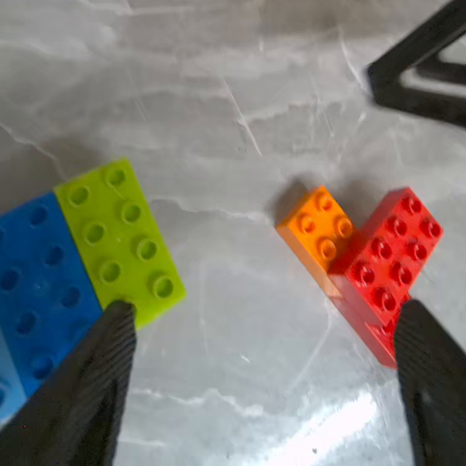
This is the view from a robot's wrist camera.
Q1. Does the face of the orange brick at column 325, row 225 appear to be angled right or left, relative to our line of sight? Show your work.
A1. Normal (right, down, forward): (0.27, -0.04, -0.96)
Result: right

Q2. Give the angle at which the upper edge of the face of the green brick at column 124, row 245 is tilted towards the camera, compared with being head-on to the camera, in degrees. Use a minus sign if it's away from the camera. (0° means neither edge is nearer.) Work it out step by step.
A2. Normal (right, down, forward): (0.28, -0.07, -0.96)
Result: -3

